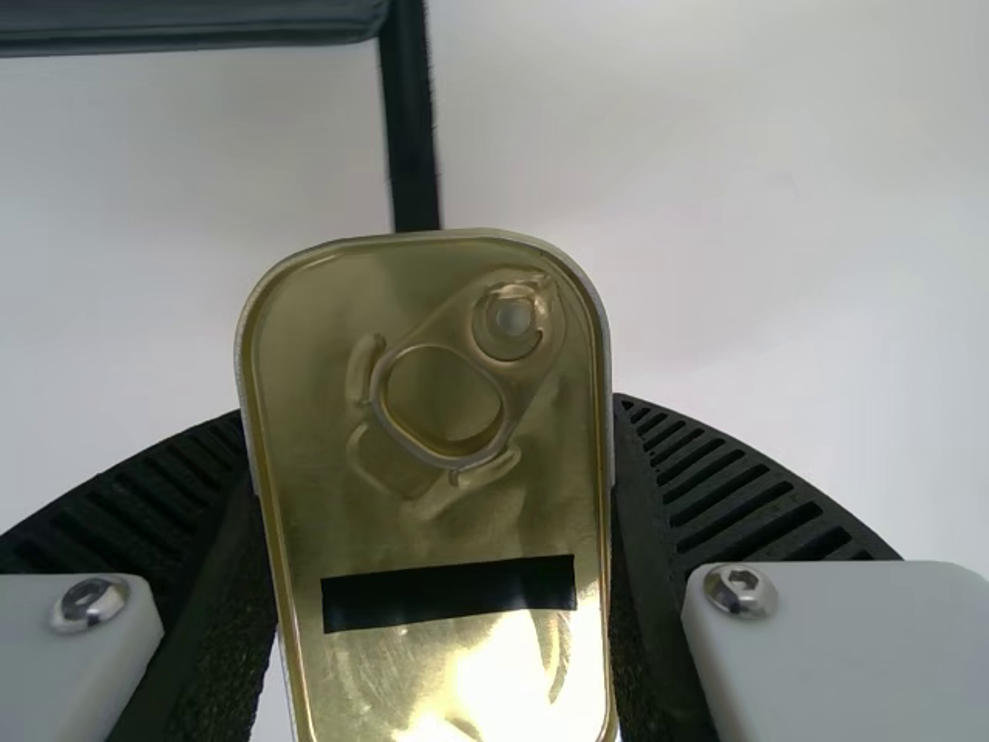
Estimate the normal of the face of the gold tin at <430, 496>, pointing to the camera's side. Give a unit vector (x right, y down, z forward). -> [0.06, 0.11, -0.99]
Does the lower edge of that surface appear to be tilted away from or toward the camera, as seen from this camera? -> away
